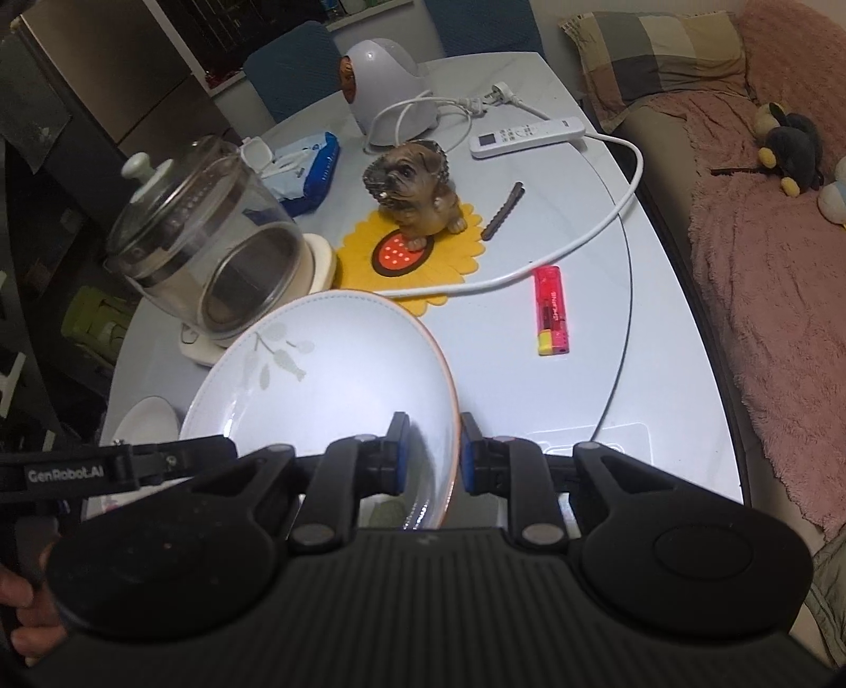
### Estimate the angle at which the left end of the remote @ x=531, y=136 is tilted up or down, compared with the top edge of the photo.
11° down.

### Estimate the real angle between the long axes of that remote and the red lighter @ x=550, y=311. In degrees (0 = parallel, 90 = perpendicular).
83°.

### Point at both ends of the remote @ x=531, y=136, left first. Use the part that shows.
x=469, y=150 and x=594, y=125

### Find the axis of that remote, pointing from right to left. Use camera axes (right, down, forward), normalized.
x=-0.94, y=0.18, z=0.28

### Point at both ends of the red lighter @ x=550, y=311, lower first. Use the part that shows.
x=553, y=355 and x=547, y=266

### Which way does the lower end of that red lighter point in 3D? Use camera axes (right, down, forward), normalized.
x=-0.13, y=0.86, z=-0.50

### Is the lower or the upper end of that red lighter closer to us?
The lower end.

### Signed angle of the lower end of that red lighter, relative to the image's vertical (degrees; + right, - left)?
4

